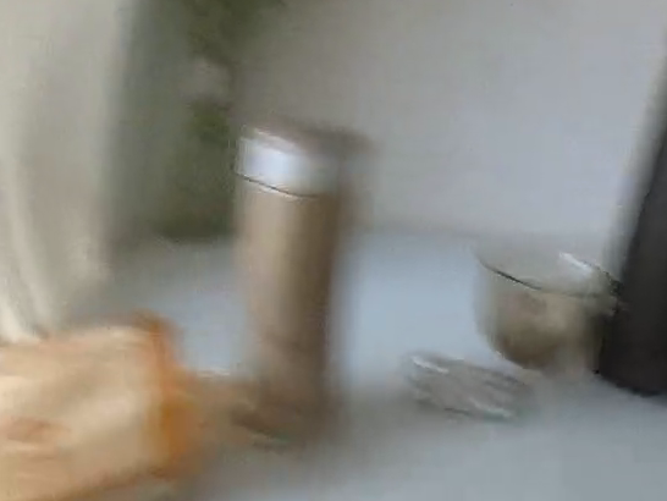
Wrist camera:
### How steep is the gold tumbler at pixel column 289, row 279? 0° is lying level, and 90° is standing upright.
89°.

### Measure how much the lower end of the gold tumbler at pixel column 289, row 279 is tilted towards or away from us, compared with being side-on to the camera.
19° away.

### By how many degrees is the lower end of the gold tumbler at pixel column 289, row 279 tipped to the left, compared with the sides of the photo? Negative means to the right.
5

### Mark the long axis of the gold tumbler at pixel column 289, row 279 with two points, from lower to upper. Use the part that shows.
column 282, row 435 and column 311, row 125

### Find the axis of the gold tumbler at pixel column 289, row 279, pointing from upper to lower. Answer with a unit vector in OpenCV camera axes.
(-0.08, 0.96, 0.28)

